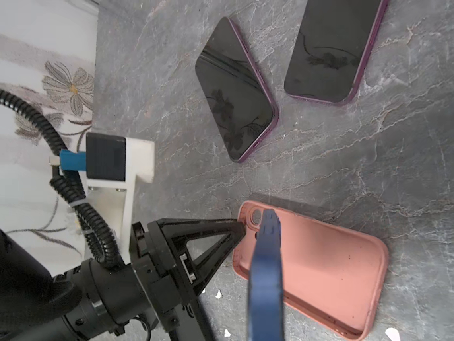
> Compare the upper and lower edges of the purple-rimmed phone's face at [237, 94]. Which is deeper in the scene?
upper
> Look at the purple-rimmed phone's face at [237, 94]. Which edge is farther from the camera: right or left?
left
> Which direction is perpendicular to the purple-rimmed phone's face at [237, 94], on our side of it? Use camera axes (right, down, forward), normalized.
[-0.76, -0.13, -0.64]
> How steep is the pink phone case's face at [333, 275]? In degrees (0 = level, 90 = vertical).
1°
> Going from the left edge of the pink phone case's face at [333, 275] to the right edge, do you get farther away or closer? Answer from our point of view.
closer
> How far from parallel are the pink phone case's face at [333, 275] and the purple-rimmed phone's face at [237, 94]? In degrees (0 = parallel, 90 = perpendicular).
2°
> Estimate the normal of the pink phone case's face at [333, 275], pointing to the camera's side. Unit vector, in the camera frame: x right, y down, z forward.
[-0.75, -0.17, -0.64]
